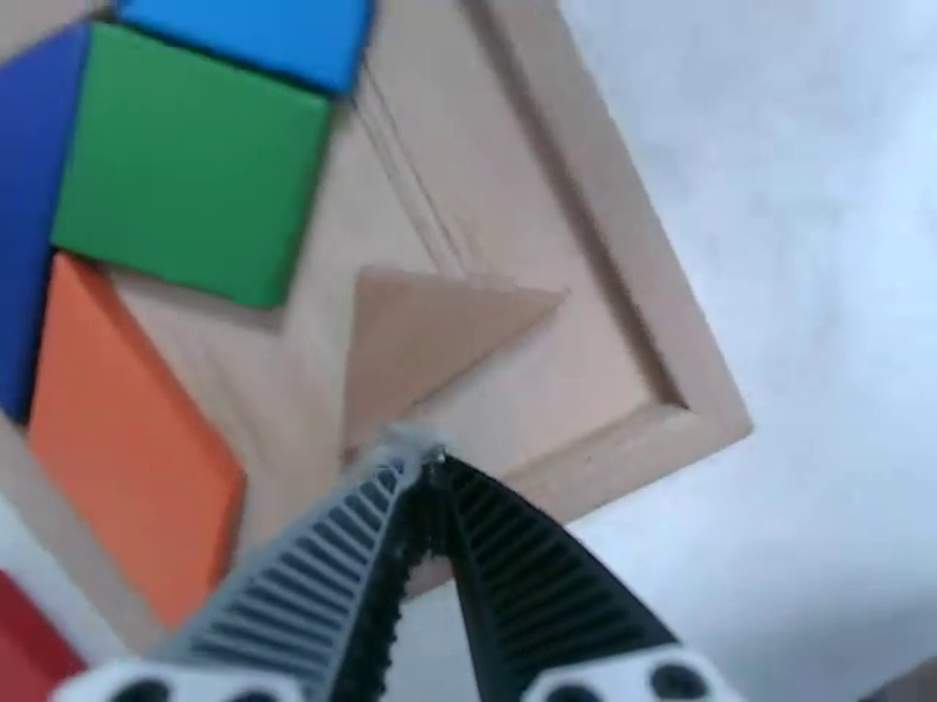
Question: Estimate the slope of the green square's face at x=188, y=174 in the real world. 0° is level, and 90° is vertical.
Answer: 3°

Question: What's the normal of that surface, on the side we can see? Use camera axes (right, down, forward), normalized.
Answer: x=0.03, y=0.25, z=-0.97

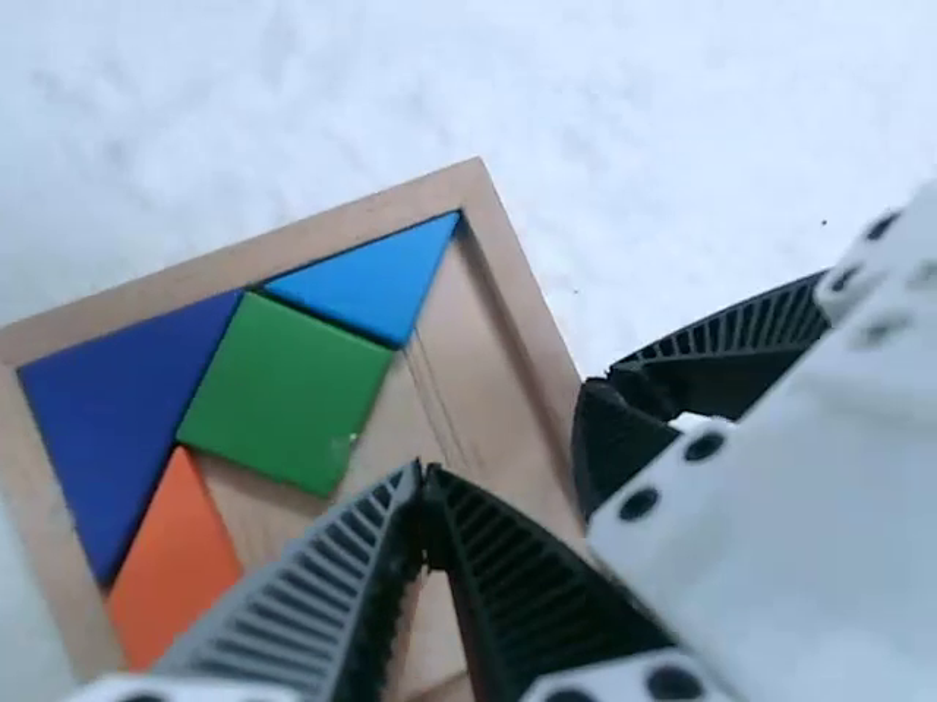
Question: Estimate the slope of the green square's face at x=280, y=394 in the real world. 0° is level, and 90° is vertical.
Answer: 2°

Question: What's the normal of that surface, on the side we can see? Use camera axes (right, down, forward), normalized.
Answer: x=0.13, y=-0.12, z=-0.98

